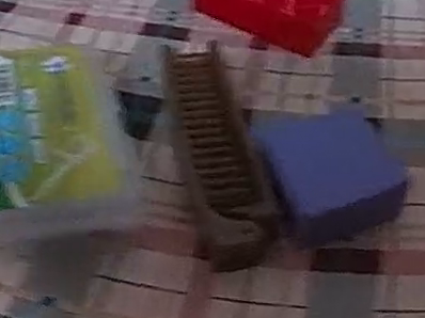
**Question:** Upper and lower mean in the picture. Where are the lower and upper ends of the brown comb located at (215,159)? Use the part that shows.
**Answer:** (245,268) and (187,49)

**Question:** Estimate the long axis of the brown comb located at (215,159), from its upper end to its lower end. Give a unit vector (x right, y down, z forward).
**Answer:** x=0.18, y=0.75, z=-0.64

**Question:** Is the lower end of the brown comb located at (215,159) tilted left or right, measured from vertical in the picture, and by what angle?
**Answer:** right by 15°

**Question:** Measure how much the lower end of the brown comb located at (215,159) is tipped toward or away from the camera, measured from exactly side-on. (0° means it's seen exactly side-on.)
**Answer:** toward by 41°

